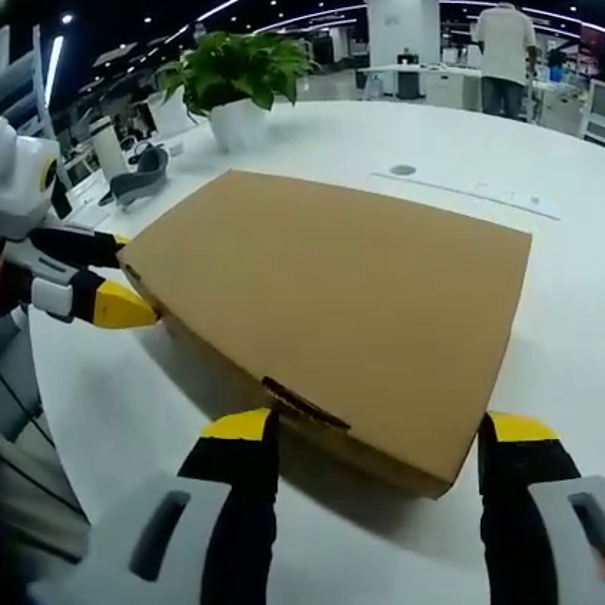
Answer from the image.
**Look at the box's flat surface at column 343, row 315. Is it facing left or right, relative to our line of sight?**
left

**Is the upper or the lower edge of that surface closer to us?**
lower

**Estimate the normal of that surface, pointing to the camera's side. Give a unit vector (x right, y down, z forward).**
(-0.23, -0.64, -0.73)

